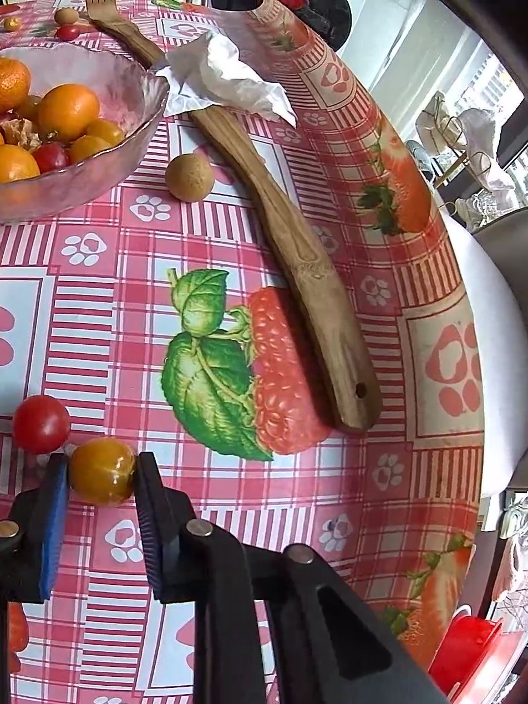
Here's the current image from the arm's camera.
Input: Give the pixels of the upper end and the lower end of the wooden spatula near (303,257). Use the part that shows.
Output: (202,104) and (364,430)
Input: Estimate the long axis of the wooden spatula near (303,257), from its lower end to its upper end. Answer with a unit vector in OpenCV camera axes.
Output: x=-0.33, y=-0.93, z=0.13
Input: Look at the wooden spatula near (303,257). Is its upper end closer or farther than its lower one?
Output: Farther
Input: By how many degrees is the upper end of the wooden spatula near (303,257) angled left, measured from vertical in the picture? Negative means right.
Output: 26
